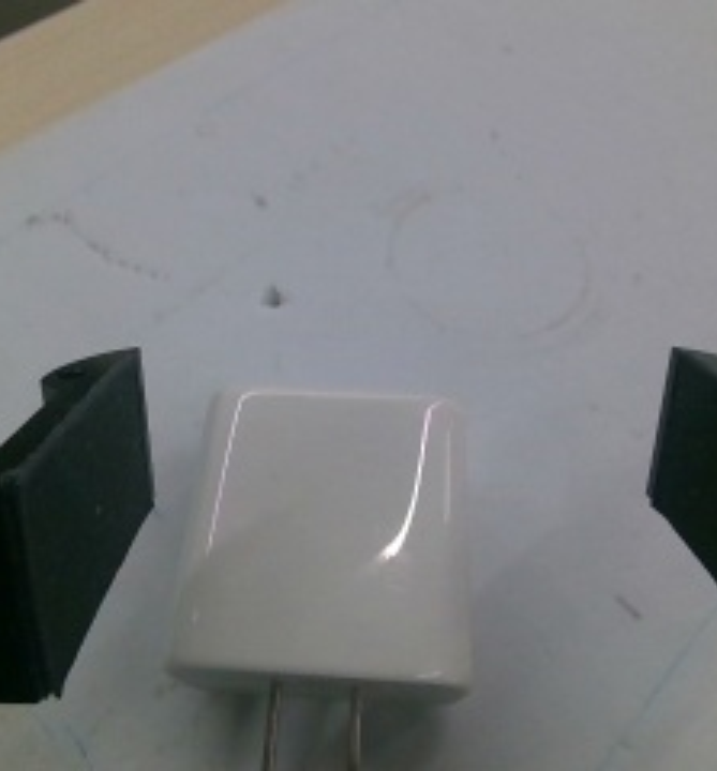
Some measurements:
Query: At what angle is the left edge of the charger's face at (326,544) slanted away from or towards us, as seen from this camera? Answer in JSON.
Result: {"direction": "none", "degrees": 0}
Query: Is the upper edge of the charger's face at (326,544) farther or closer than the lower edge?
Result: Farther.
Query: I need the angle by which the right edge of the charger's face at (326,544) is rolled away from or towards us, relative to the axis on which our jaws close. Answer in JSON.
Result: {"direction": "away", "degrees": 1}
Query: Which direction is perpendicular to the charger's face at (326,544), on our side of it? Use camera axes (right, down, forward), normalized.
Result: [0.04, -0.51, -0.86]
